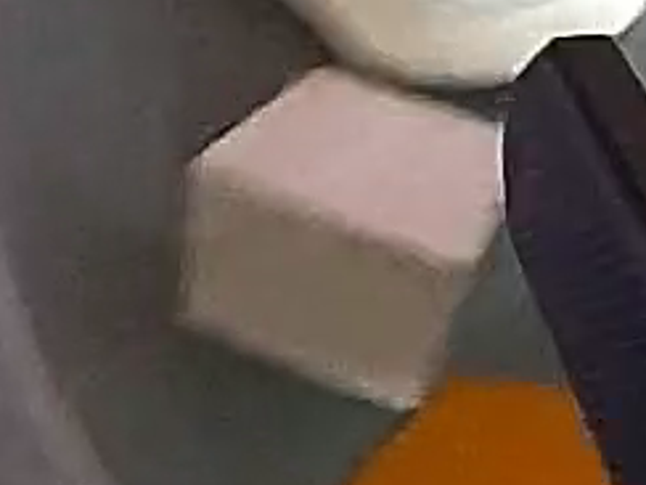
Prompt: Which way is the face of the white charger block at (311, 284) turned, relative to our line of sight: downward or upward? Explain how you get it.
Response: Normal (right, down, forward): [-0.36, 0.74, -0.57]
Result: Down

